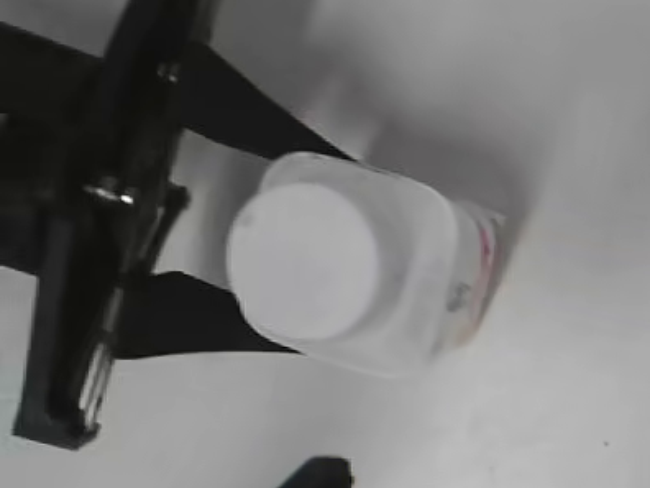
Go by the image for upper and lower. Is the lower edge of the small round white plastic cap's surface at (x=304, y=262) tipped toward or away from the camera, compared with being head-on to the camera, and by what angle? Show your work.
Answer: Normal (right, down, forward): x=-0.37, y=-0.04, z=-0.93
Result: toward by 1°
